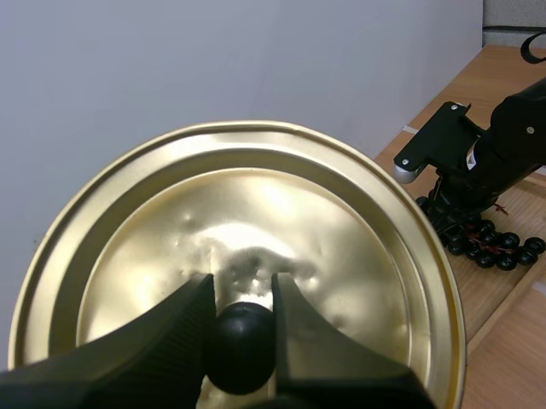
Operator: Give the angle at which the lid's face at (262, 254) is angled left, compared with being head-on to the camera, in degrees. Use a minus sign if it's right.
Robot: 4
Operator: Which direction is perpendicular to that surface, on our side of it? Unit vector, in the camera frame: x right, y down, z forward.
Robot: (-0.04, -0.14, -0.99)
